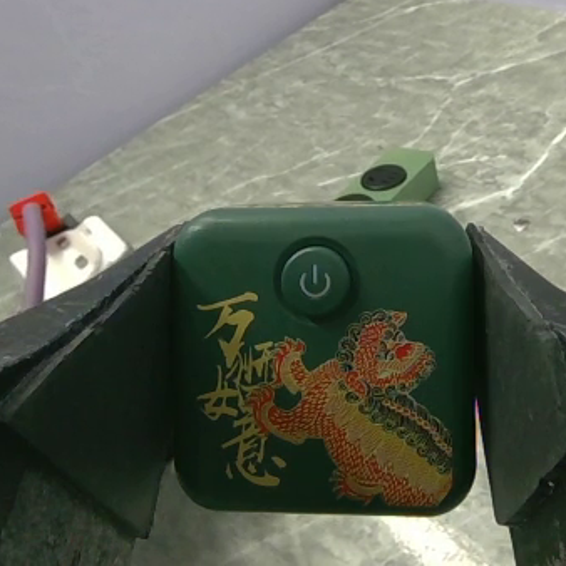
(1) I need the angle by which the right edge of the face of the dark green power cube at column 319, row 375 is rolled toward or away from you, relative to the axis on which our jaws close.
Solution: toward me by 3°
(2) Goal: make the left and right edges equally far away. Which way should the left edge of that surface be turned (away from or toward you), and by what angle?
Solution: turn it toward me by 6°
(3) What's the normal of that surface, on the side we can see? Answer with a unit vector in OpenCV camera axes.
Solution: x=-0.16, y=0.06, z=-0.98
